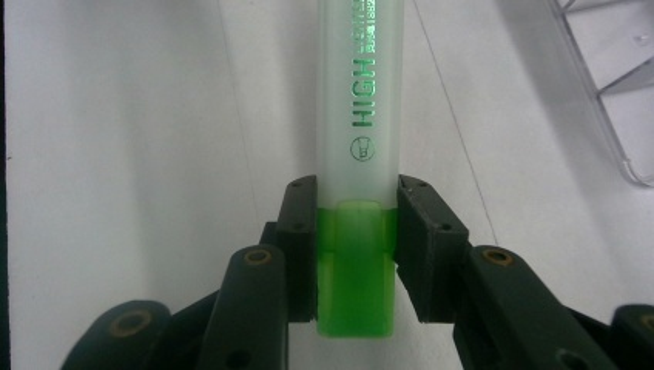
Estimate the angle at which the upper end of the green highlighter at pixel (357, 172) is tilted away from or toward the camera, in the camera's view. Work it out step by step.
Ends: upper (365, 0); lower (349, 338)
Axis, lower to upper (right, down, forward): (0.04, -1.00, -0.08)
Result: 3° toward
